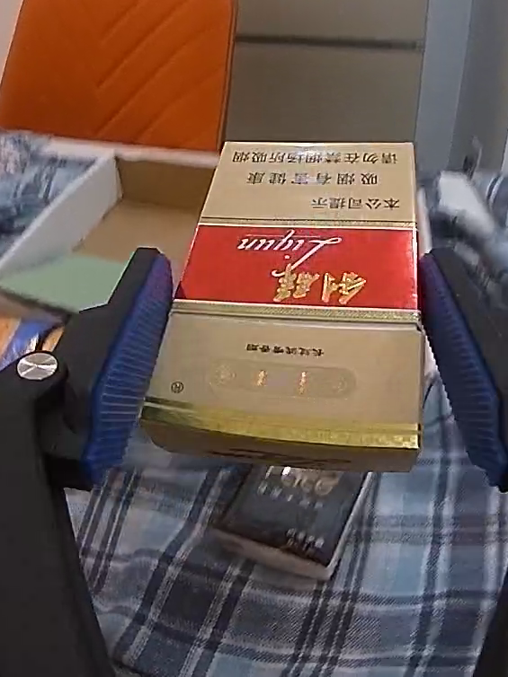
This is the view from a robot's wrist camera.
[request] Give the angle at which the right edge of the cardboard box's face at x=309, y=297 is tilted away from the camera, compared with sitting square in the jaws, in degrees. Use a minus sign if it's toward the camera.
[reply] -8
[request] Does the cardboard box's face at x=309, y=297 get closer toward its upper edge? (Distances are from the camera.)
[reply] Nope.
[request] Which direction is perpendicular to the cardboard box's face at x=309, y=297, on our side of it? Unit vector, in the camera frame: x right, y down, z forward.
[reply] [-0.18, -0.52, -0.84]
